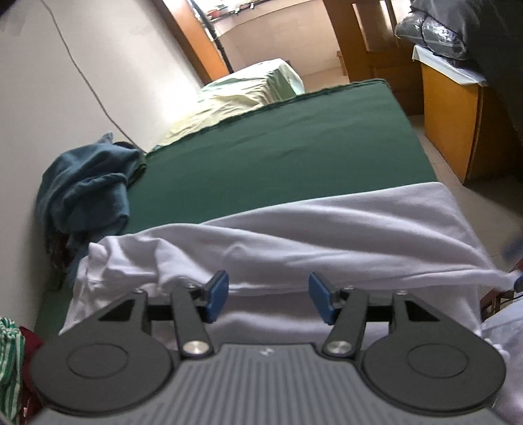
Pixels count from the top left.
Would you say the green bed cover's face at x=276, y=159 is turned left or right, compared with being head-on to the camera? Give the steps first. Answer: Normal (right, down, forward): (-0.40, -0.59, -0.70)
Result: Left
